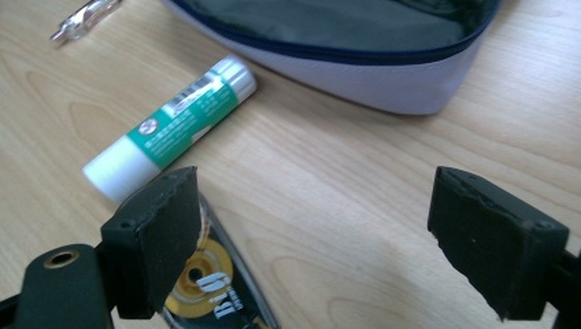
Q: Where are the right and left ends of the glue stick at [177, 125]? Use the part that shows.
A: [248, 69] and [98, 189]
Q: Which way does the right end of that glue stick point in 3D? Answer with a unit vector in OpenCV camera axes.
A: x=0.69, y=-0.67, z=0.28
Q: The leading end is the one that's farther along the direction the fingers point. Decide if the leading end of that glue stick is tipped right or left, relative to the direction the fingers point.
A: right
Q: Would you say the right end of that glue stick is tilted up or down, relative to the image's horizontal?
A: up
